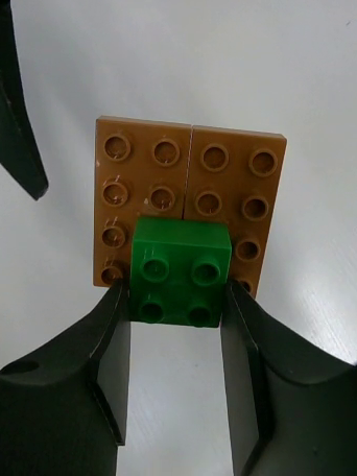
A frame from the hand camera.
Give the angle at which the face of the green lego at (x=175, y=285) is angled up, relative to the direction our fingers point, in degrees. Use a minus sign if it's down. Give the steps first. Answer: Normal (right, down, forward): [0.01, 0.40, -0.91]
Fingers: [0.00, -0.77, 0.64]
Result: 26
